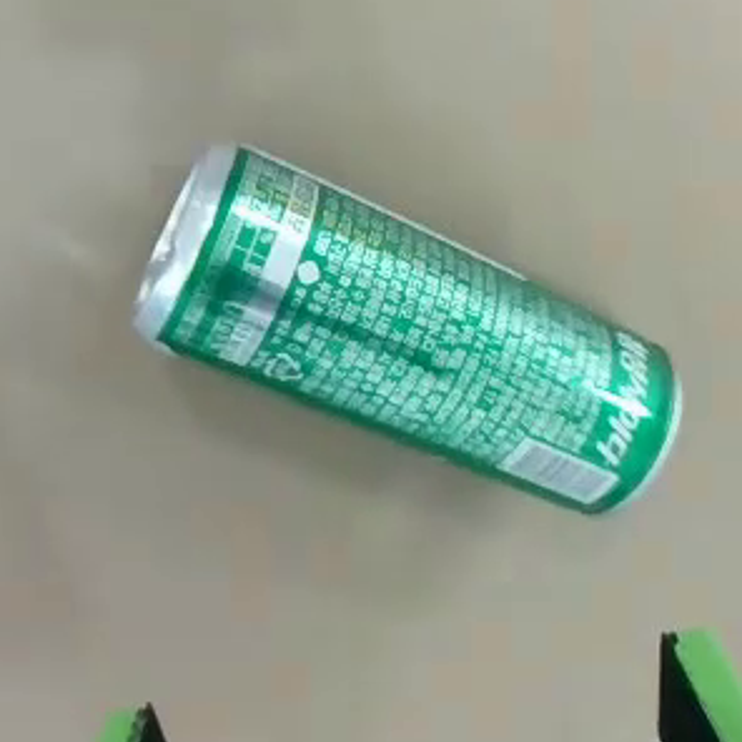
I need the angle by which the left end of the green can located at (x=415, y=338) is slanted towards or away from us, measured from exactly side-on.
Towards us by 20 degrees
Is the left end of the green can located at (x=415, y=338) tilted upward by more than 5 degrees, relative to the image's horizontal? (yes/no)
Yes
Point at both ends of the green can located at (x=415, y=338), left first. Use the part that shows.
(x=161, y=229) and (x=667, y=452)
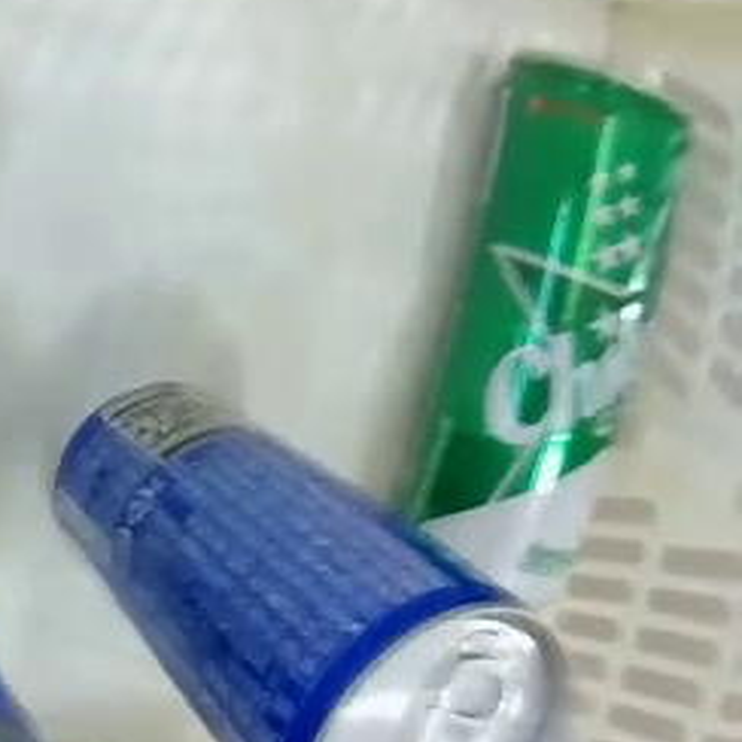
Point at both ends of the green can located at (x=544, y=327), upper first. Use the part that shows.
(x=592, y=68) and (x=470, y=579)
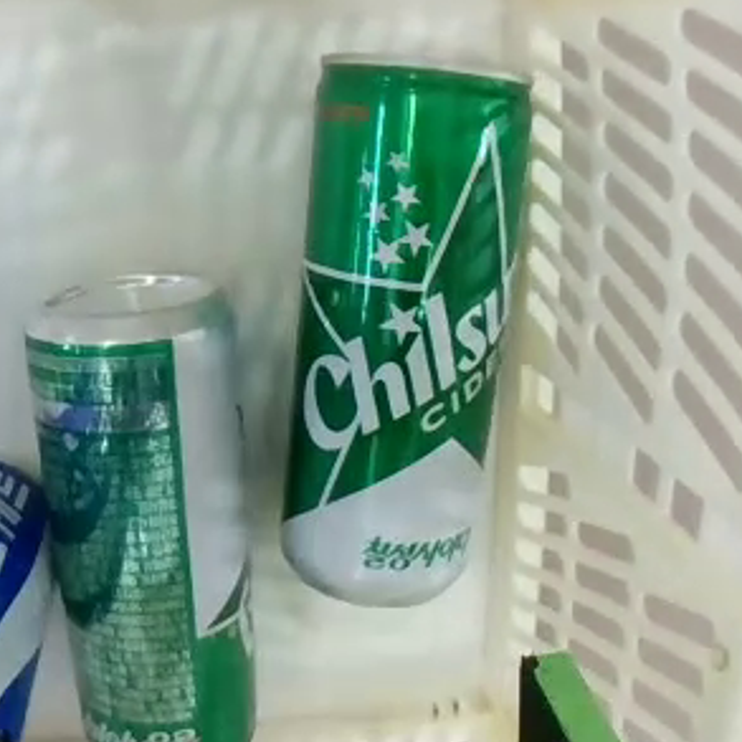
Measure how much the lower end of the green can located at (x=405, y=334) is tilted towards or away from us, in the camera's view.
Away from us by 15 degrees
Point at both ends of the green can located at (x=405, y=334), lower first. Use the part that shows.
(x=367, y=604) and (x=431, y=62)
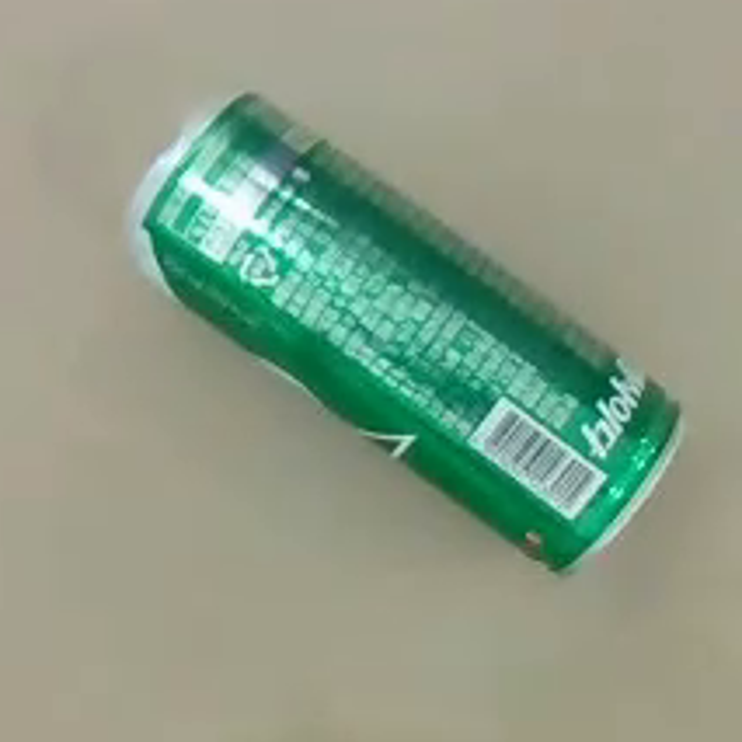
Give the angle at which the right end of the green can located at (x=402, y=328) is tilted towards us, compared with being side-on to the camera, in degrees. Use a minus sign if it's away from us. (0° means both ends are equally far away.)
0
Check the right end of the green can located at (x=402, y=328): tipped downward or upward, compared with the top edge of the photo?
Downward
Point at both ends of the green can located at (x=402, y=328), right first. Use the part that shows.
(x=633, y=513) and (x=164, y=151)
